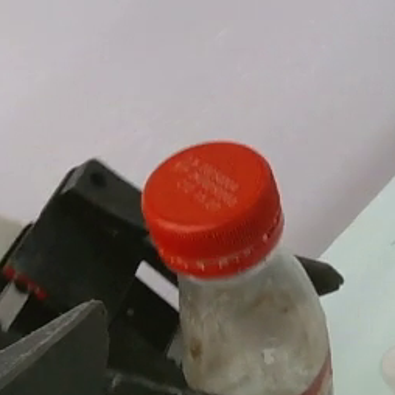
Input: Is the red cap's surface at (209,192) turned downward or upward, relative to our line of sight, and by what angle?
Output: Up by 44 degrees.
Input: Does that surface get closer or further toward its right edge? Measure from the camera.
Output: Closer.
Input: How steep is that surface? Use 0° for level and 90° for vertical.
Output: 30 degrees.
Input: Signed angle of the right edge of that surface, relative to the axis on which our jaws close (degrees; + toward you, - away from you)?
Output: 7
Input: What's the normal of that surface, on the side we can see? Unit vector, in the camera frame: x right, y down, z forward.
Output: [-0.22, -0.67, -0.70]
